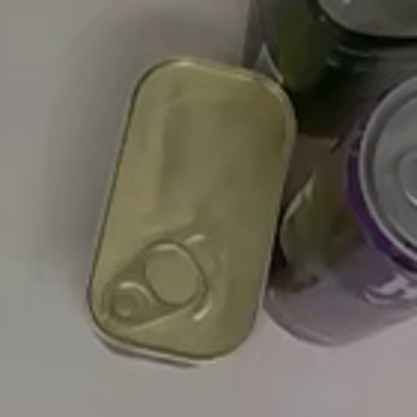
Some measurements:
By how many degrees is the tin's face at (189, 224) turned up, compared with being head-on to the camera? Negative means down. 11
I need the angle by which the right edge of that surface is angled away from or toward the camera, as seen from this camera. away by 5°
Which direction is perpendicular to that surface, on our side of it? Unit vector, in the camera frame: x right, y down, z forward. x=0.10, y=-0.20, z=-0.98
